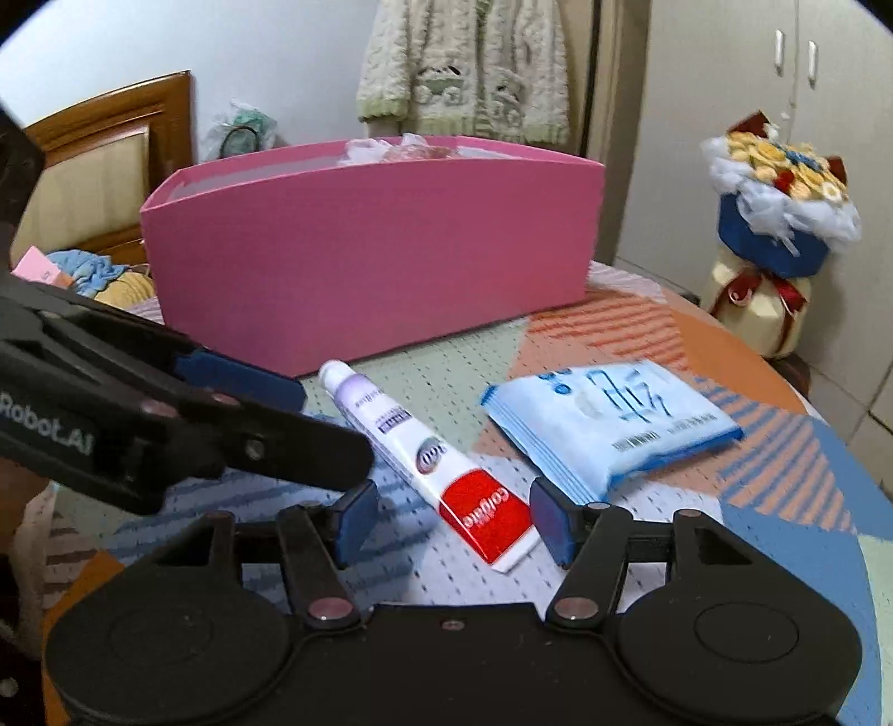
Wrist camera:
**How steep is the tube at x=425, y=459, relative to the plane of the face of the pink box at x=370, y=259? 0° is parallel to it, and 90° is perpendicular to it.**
72 deg

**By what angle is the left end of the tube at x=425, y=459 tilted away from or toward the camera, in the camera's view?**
24 deg away

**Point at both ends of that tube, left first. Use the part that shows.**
x=323, y=364 and x=530, y=549

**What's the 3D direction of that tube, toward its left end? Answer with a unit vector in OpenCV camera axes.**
(-0.71, -0.53, 0.46)

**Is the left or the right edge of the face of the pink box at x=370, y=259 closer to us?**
Left

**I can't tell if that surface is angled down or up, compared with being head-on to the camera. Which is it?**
Down

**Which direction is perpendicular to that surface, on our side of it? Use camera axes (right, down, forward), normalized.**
(0.50, 0.51, -0.70)

